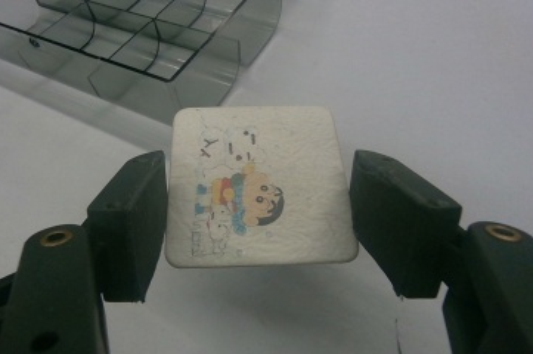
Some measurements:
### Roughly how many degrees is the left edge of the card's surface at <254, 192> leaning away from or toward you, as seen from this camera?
toward by 2°

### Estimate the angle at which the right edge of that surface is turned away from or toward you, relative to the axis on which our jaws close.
toward by 2°

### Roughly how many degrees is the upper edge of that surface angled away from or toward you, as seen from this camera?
away by 21°

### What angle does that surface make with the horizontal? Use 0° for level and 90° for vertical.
8°

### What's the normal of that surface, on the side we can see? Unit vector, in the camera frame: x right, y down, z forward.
(0.06, -0.40, -0.91)

